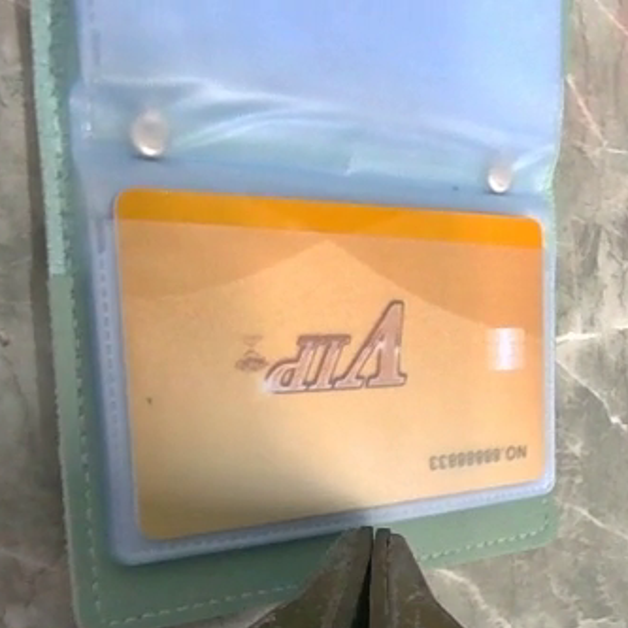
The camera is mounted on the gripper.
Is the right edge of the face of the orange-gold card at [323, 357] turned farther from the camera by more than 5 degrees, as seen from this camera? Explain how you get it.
Normal (right, down, forward): [0.46, -0.01, -0.89]
Result: Yes.

